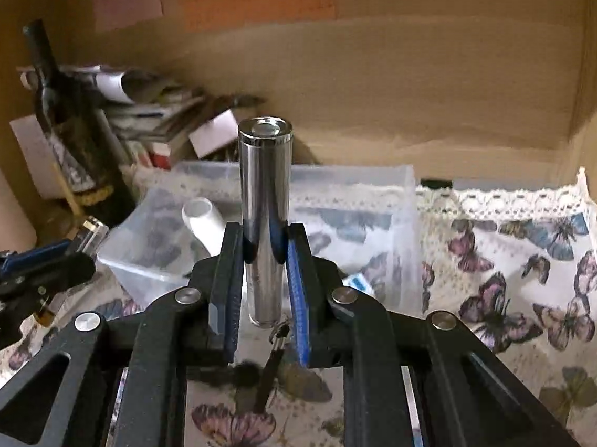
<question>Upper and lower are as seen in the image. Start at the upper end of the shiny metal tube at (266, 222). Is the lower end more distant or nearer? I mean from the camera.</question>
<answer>More distant.</answer>
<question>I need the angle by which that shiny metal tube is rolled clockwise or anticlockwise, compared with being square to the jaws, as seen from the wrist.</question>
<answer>0°.</answer>
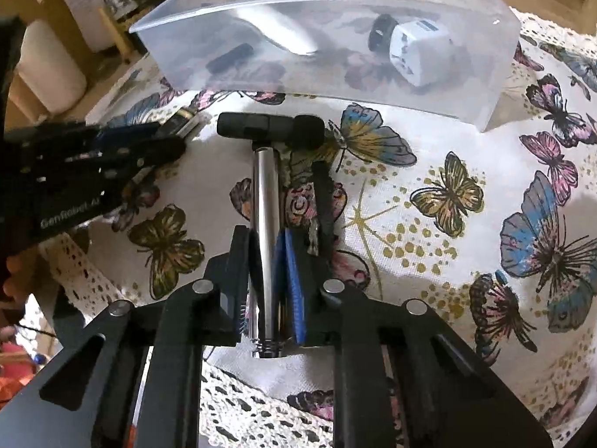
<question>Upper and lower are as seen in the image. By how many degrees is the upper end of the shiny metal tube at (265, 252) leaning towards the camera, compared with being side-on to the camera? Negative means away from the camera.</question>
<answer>-20</answer>
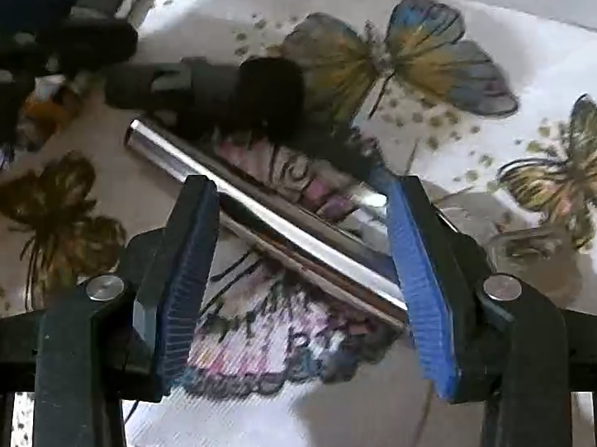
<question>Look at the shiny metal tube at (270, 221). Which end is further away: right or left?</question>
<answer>The left end.</answer>
